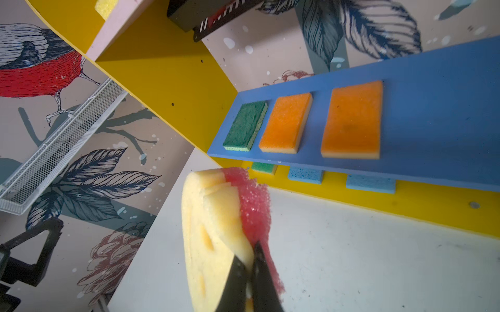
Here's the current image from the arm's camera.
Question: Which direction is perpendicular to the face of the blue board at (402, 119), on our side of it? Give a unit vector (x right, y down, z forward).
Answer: (-0.52, -0.51, -0.68)

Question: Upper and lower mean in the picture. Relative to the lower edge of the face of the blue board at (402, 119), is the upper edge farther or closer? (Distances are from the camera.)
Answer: farther

